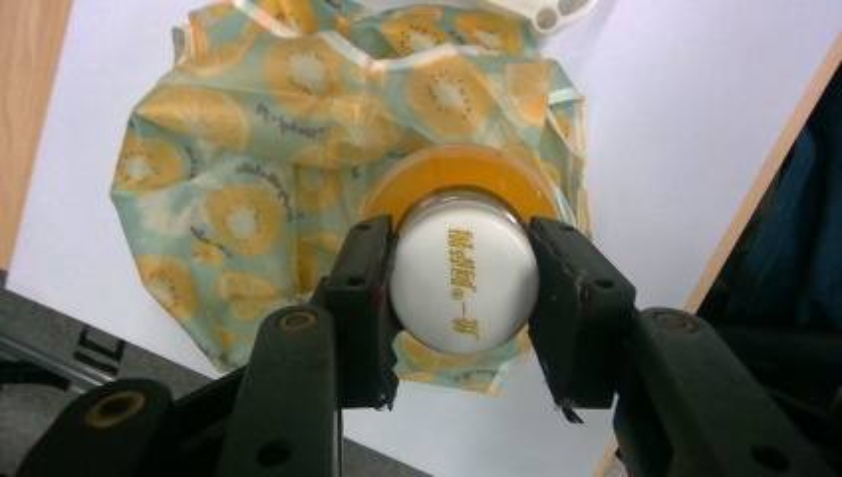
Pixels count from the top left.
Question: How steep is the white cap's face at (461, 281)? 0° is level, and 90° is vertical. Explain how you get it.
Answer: Normal (right, down, forward): (-0.06, 0.18, -0.98)
Up: (-0.08, 0.15, -0.98)
Result: 2°

